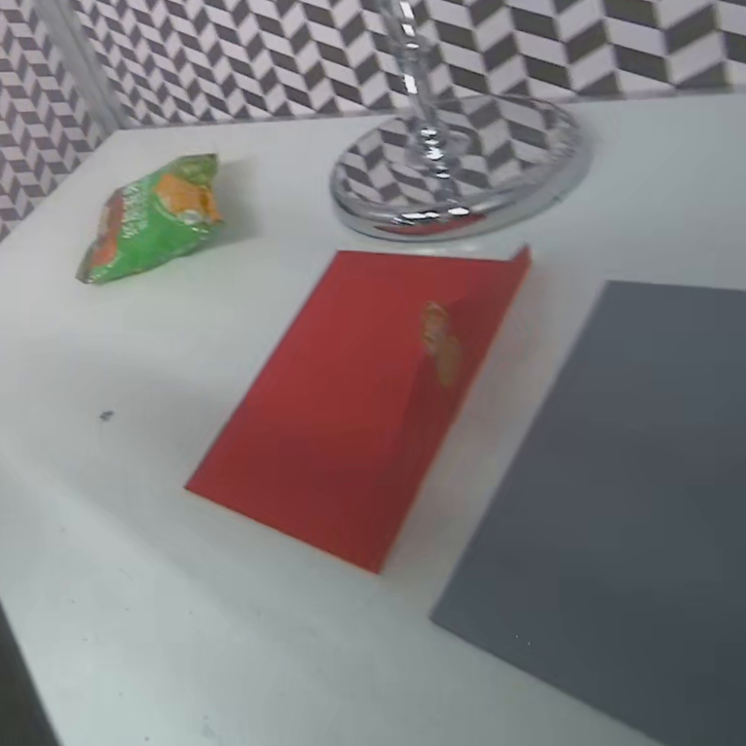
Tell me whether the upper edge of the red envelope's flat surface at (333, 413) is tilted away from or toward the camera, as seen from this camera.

Away.

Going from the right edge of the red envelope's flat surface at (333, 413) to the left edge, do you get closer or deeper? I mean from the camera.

Deeper.

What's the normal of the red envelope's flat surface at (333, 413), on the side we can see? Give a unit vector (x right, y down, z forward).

(-0.24, -0.69, -0.68)

